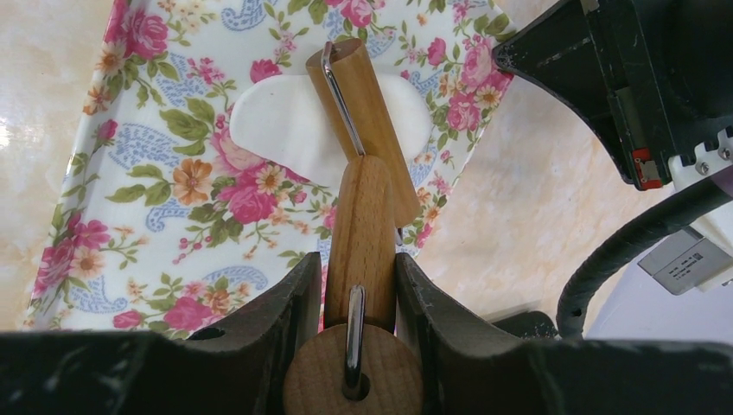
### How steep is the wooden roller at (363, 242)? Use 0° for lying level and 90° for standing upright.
58 degrees

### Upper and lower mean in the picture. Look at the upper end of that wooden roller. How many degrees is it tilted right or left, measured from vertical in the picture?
1 degree right

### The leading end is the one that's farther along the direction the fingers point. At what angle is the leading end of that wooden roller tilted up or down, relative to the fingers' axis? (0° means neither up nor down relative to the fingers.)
5 degrees down

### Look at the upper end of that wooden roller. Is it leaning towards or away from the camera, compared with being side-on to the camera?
away from the camera

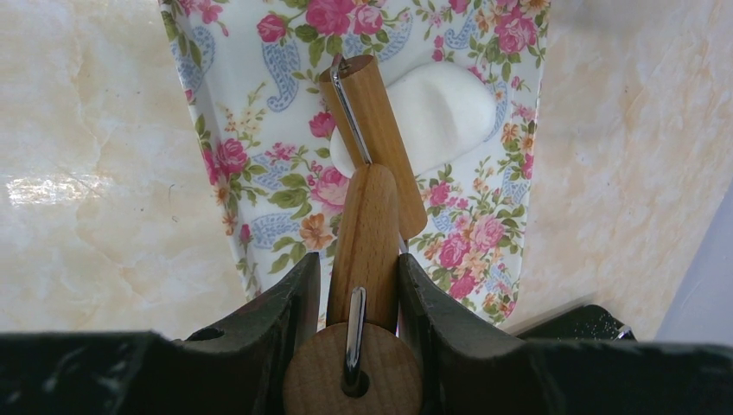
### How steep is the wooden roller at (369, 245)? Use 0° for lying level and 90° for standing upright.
57 degrees

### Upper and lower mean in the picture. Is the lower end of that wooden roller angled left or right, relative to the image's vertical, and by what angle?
7 degrees left

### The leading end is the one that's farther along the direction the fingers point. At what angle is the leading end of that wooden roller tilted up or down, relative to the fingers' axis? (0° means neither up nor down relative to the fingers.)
9 degrees down

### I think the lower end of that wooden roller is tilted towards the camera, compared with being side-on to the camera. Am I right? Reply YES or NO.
YES

